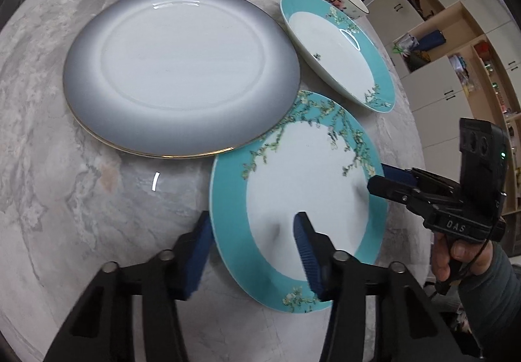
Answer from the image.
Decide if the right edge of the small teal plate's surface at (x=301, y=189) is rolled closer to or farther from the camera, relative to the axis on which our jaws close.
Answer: Farther.
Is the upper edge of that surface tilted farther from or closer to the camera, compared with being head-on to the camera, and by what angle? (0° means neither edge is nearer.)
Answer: 10 deg farther.
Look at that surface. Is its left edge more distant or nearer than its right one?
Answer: Nearer.
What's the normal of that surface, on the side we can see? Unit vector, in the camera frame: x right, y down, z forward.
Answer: [0.42, -0.17, -0.89]
